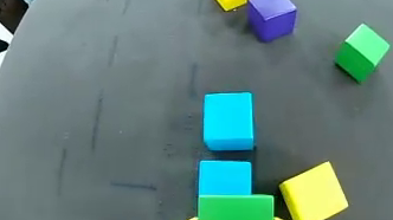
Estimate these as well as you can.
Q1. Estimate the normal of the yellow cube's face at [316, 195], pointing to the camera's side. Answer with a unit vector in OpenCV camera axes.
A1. x=-0.20, y=-0.39, z=-0.90

